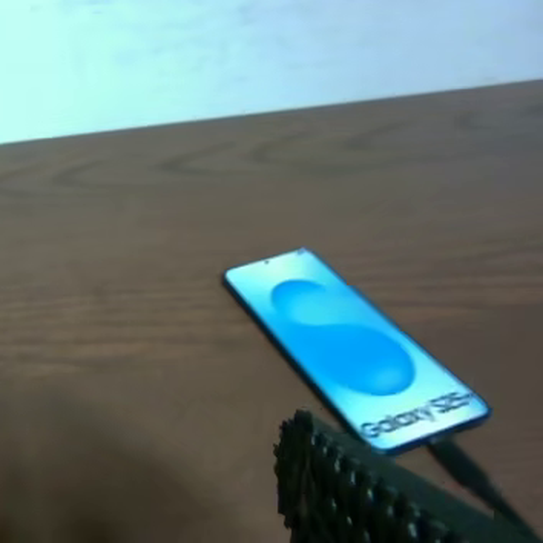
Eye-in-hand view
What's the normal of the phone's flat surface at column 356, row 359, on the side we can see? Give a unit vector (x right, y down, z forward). x=0.16, y=-0.76, z=-0.62
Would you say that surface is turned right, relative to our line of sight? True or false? true
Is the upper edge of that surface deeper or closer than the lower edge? deeper
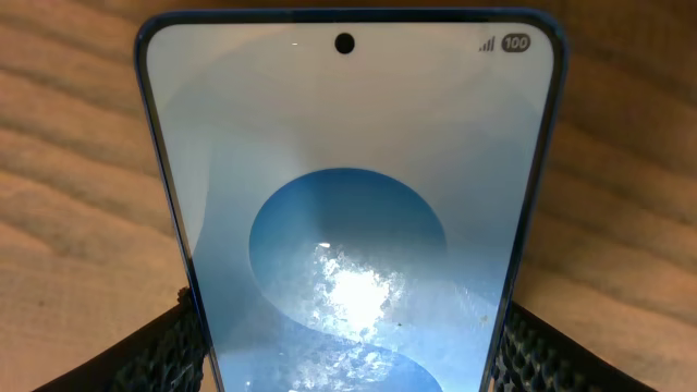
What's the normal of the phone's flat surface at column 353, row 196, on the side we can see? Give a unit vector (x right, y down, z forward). x=-0.06, y=0.41, z=-0.91
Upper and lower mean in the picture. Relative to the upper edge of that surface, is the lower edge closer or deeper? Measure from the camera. deeper
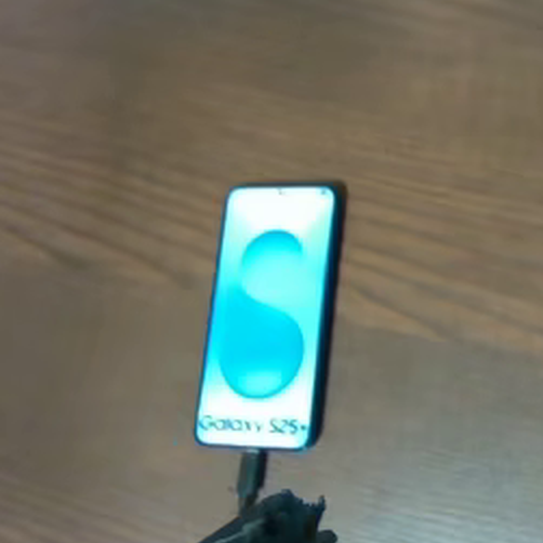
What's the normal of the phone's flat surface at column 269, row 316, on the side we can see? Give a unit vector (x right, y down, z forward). x=-0.53, y=-0.20, z=-0.82
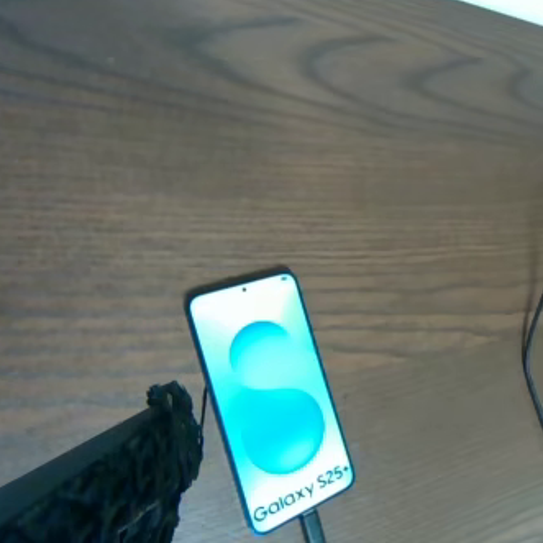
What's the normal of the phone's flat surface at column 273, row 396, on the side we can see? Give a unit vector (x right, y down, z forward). x=0.30, y=-0.16, z=-0.94
